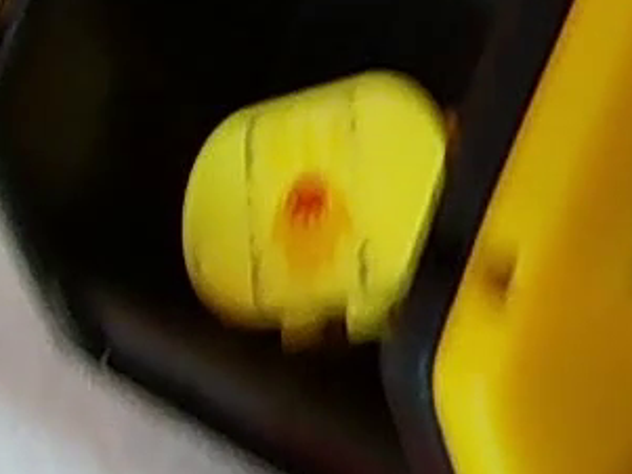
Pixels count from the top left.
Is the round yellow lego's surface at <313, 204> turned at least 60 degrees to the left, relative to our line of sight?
Nope.
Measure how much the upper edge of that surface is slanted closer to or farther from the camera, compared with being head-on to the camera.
10 degrees farther.
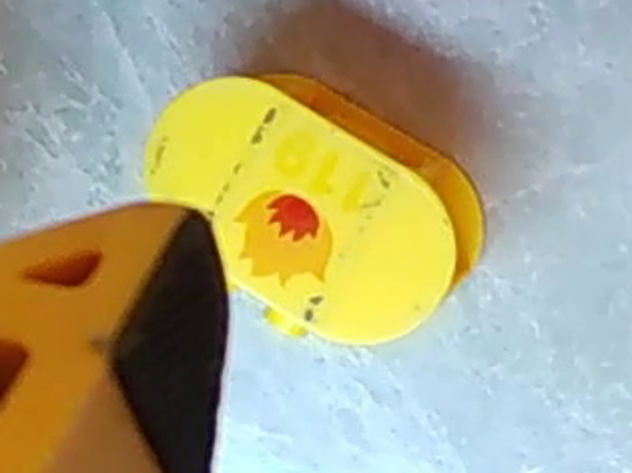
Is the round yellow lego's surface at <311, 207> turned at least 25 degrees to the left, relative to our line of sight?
Nope.
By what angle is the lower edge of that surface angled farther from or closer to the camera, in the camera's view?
7 degrees farther.
